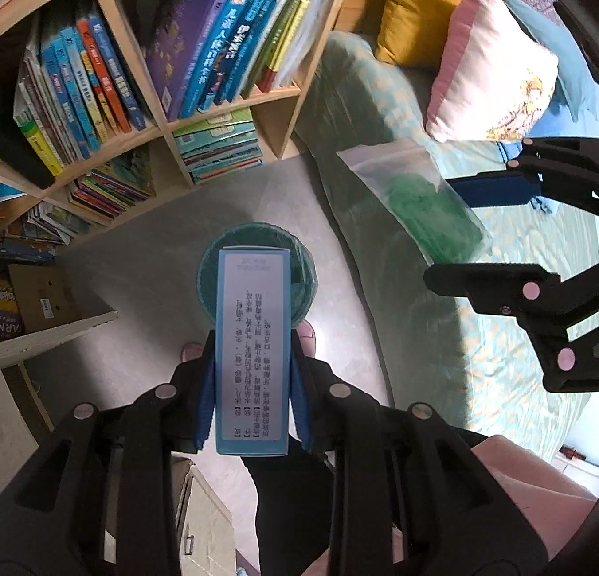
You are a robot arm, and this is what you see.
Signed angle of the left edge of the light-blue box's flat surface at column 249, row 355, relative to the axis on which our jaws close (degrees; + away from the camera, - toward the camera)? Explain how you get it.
Normal (right, down, forward): x=0.25, y=-0.19, z=-0.95
Line between the fingertips: x=0.98, y=0.00, z=0.18
Result: -4
